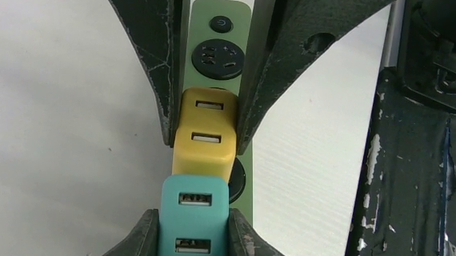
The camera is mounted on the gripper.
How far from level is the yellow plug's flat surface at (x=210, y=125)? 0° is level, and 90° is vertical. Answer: 4°
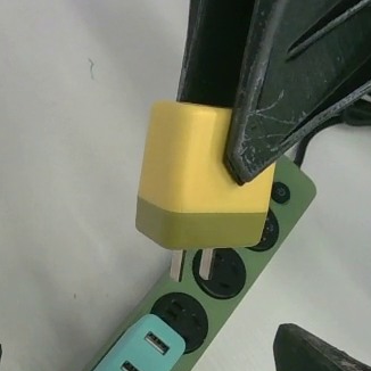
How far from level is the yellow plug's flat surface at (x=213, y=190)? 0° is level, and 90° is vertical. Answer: 38°
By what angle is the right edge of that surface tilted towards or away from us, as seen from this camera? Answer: 32° away
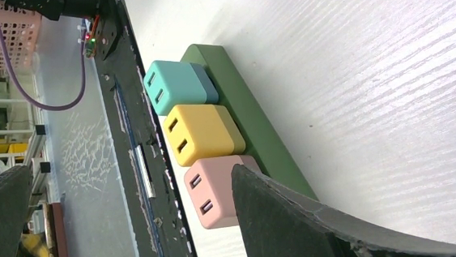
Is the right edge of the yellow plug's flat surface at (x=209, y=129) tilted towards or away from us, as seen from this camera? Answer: away
